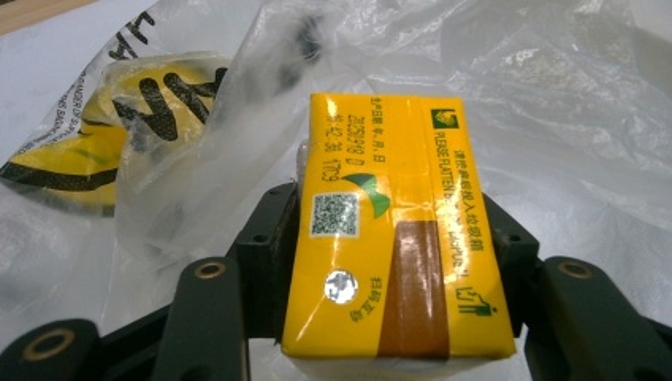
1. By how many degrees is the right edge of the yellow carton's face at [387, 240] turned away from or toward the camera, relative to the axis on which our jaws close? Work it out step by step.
Normal (right, down, forward): [-0.01, -0.49, -0.87]
Line between the fingertips: [1.00, 0.00, 0.00]
Result: Toward by 1 deg
